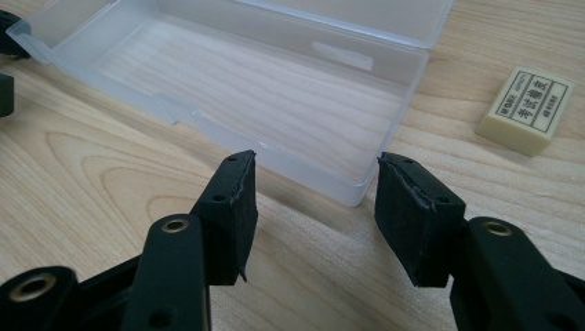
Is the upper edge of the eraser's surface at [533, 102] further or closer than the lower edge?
Further

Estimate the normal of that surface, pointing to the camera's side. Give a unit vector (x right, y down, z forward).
x=-0.11, y=-0.48, z=-0.87

